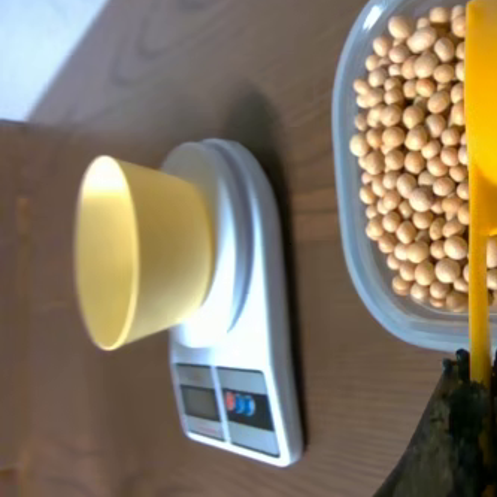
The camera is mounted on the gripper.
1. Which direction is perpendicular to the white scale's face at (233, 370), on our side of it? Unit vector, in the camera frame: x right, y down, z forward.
[-0.87, 0.14, -0.47]
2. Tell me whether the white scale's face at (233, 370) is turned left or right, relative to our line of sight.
Left
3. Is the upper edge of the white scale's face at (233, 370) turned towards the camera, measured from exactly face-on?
Yes
